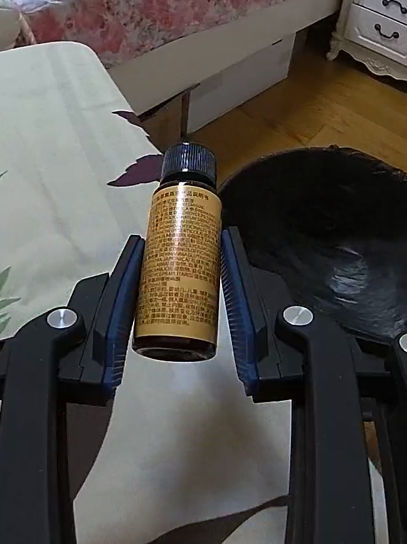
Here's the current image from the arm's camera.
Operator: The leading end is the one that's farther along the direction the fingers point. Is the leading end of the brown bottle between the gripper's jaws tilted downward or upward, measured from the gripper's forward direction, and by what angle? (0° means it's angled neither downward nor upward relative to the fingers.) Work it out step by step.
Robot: Ends: upper 191,141; lower 172,361
Axis, lower to upper (right, down, forward): [0.05, -0.93, 0.37]
Fingers: [-0.07, -0.55, 0.83]
Result: 35 degrees upward
